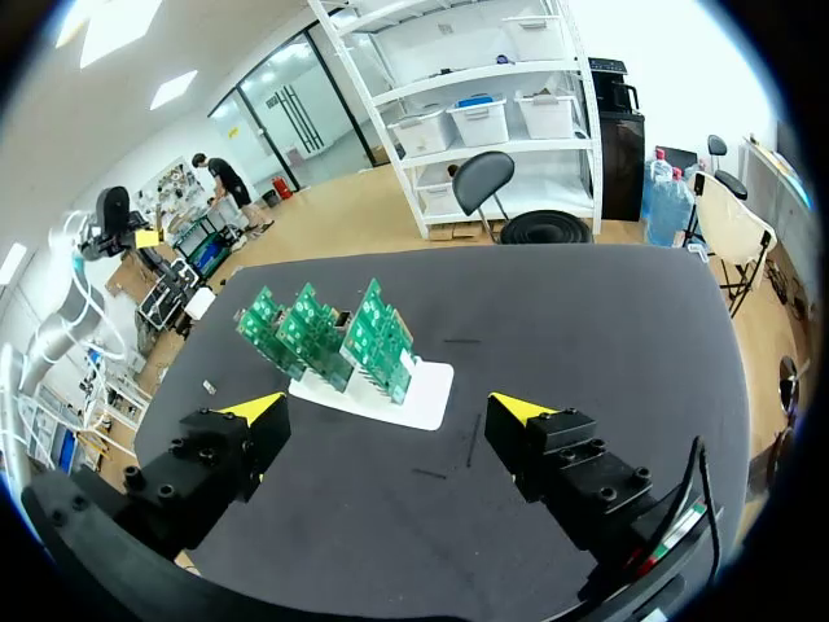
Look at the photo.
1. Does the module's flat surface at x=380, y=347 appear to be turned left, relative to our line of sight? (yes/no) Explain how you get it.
Normal (right, down, forward): (0.91, 0.02, -0.41)
Result: No.
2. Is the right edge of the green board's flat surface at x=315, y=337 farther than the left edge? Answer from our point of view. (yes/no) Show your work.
Normal (right, down, forward): (0.90, 0.03, -0.43)
Result: Yes.
